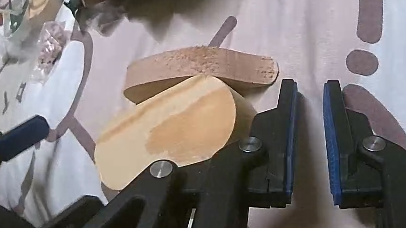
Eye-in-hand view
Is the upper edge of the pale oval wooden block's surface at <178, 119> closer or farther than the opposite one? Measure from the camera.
farther
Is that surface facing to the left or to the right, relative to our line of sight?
to the left
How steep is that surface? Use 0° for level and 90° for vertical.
8°
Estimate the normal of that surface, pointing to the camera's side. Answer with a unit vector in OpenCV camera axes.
[-0.51, -0.37, -0.77]
